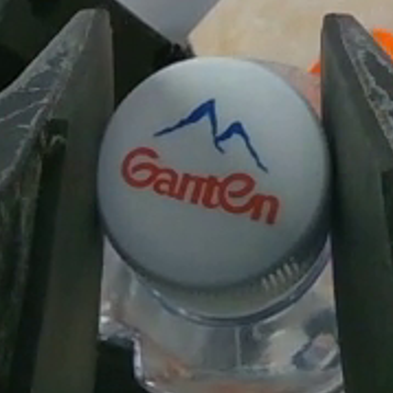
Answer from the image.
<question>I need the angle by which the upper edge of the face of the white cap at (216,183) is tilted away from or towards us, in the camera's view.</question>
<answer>8° away</answer>
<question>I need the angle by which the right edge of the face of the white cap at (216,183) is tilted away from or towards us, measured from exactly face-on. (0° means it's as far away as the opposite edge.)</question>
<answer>2° towards</answer>
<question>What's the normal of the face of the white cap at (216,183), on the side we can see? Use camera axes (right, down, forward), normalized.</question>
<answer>(-0.05, -0.12, -0.99)</answer>
